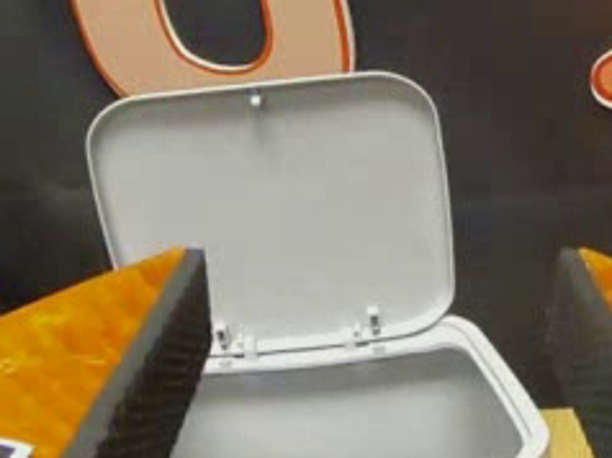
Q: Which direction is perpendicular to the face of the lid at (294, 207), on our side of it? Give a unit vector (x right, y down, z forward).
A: x=0.05, y=0.48, z=-0.88
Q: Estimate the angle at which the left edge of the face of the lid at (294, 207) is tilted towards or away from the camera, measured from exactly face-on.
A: 2 deg towards.
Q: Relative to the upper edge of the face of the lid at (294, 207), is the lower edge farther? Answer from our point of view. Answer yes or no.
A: Yes.
